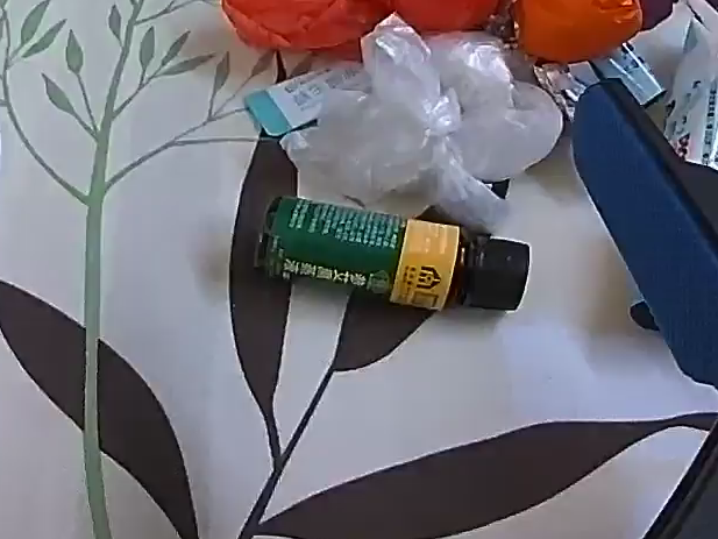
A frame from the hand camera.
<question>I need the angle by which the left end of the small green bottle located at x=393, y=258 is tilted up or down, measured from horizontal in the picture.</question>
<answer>up by 13 deg</answer>
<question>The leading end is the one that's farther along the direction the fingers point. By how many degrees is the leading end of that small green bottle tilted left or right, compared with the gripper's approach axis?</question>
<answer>left by 74 deg</answer>
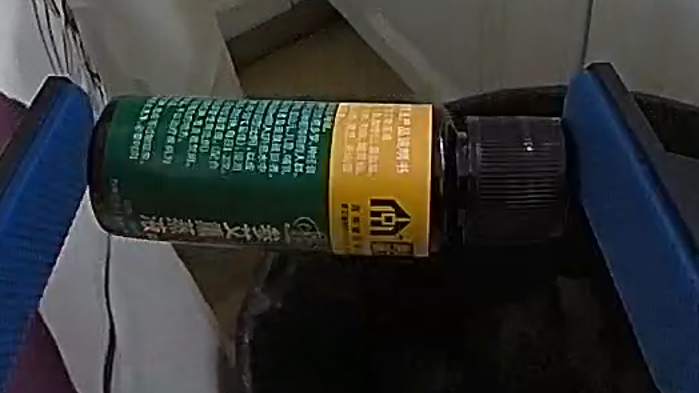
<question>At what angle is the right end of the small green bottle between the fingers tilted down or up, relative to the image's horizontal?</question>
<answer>down by 1 deg</answer>
